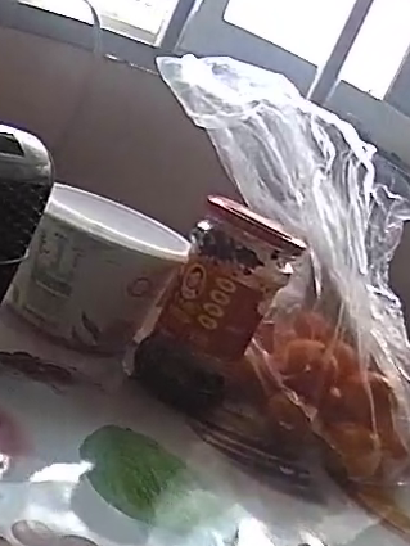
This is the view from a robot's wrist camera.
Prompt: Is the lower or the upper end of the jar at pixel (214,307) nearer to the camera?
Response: the upper end

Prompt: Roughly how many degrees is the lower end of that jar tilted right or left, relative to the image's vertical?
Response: 26 deg left

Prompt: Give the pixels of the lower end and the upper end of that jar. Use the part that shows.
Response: (167,402) and (259,214)

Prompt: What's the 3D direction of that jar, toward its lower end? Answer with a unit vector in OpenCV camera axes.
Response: x=-0.43, y=0.88, z=0.19

